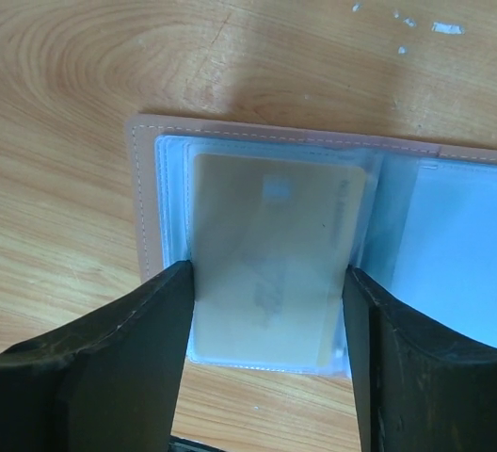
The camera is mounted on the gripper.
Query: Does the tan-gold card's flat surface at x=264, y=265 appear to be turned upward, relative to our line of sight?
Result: no
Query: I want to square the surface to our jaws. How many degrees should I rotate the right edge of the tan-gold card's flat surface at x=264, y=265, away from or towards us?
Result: turn it 1° away from us
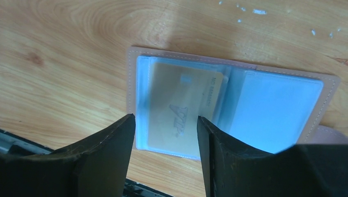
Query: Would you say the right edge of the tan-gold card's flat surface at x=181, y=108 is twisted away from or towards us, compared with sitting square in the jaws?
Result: towards
